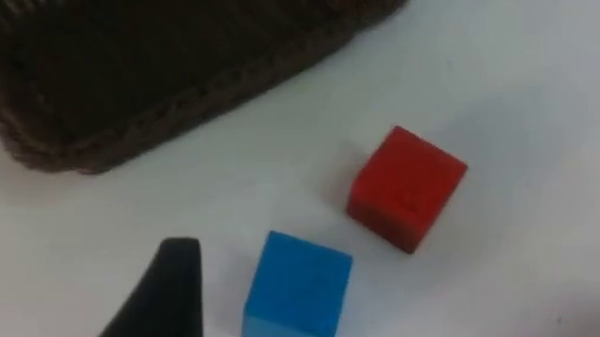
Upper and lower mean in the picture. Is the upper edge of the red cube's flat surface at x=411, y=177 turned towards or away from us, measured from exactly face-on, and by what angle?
away from us by 30°
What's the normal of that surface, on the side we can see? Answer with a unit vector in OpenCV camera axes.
[0.07, -0.50, -0.87]
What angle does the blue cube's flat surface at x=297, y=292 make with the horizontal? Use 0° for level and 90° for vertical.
1°
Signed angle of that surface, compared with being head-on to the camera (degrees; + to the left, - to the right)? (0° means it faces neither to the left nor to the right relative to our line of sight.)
-5
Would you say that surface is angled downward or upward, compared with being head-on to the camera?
upward
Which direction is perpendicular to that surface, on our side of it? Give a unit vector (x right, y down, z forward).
[0.08, -0.50, -0.86]
